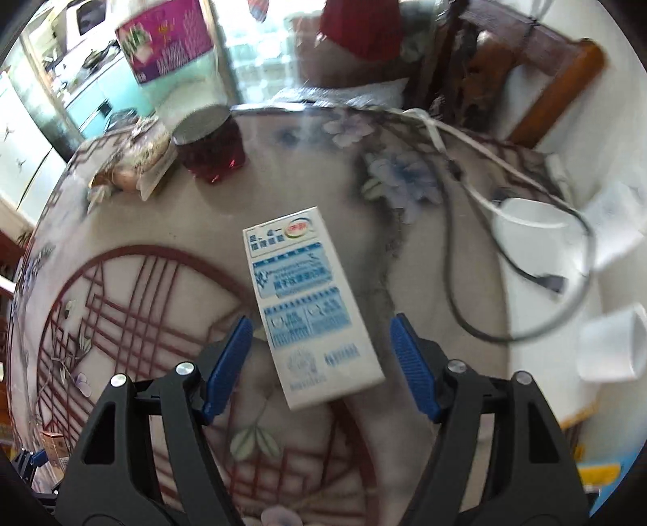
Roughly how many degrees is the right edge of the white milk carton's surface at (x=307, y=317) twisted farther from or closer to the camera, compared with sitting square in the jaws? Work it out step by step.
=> Normal (right, down, forward): (-0.06, -0.38, -0.92)
Line between the fingertips: (1.00, 0.00, 0.01)
Result: Closer to the camera by 4°.
